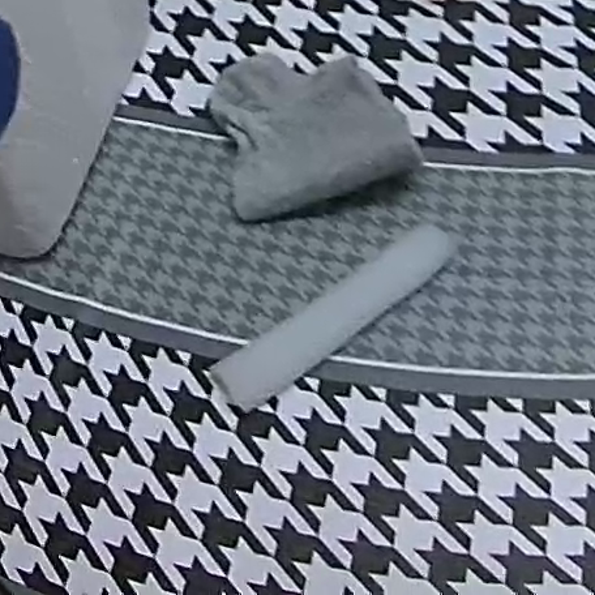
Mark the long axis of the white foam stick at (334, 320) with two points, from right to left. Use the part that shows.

(446, 230) and (216, 401)

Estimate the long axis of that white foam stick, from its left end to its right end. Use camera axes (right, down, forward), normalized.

[0.77, -0.60, 0.24]

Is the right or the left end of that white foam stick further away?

right

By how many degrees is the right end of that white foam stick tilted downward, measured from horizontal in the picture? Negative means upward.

-37

